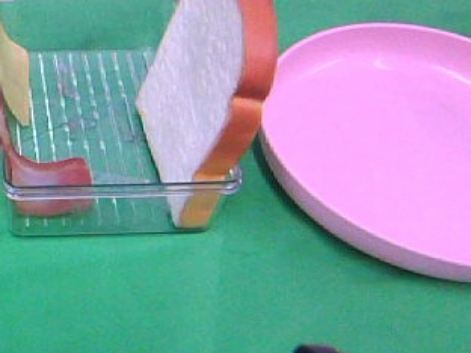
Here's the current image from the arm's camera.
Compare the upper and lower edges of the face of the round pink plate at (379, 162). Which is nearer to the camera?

The lower edge

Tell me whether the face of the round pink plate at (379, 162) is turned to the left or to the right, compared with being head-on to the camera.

To the right

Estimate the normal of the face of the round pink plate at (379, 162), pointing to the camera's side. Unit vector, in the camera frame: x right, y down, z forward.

[0.27, -0.64, -0.72]

